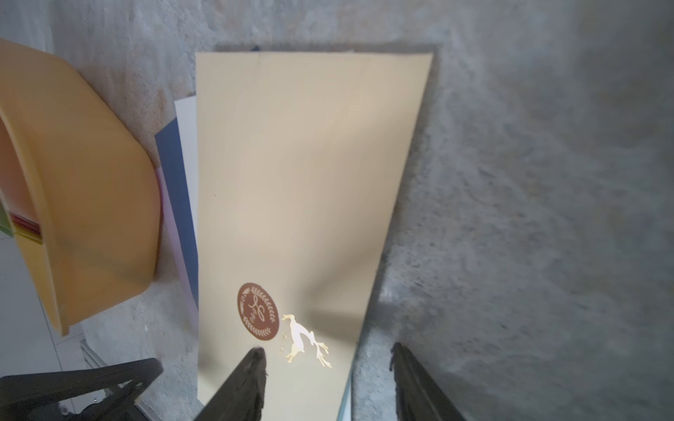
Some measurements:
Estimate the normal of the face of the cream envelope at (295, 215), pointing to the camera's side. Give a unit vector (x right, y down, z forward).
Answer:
(-0.48, 0.18, -0.86)
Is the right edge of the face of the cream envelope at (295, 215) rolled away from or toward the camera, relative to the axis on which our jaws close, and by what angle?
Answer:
toward by 30°
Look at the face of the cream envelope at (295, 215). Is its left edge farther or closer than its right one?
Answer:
farther
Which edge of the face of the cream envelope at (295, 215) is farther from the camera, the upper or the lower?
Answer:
lower
